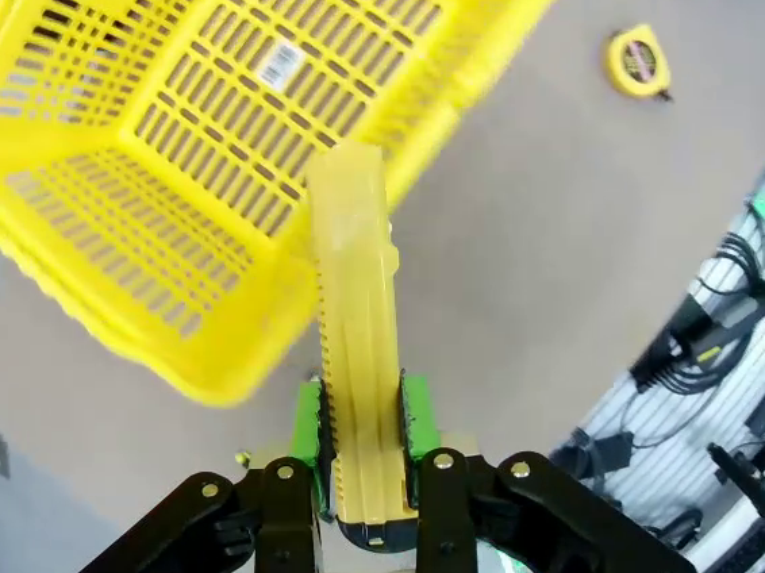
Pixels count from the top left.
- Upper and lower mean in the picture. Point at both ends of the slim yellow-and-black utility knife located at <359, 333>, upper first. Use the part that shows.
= <343, 141> and <373, 525>
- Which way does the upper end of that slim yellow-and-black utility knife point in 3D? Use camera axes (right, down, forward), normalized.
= [-0.07, -0.97, -0.23]
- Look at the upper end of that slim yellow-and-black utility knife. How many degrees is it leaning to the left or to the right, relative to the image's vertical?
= To the left by 4°
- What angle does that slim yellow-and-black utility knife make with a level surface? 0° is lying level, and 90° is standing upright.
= 3°
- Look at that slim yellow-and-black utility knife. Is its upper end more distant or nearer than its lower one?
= Nearer
